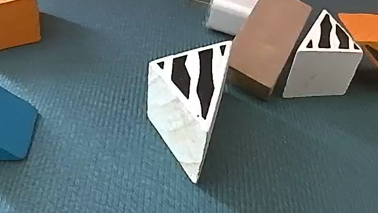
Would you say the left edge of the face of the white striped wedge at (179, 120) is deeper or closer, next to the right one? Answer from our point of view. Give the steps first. Normal (right, down, forward): [-0.82, 0.28, -0.49]
Result: deeper
